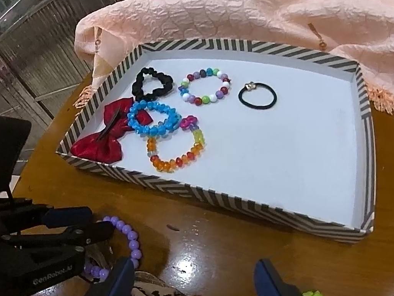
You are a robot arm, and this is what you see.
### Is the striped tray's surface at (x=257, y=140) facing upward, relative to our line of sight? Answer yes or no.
yes

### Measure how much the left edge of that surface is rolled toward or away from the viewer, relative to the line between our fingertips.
away from the viewer by 14°

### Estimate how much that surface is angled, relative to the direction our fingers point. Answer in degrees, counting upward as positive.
39

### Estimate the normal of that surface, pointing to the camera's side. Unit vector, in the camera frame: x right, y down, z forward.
x=-0.22, y=-0.59, z=-0.78

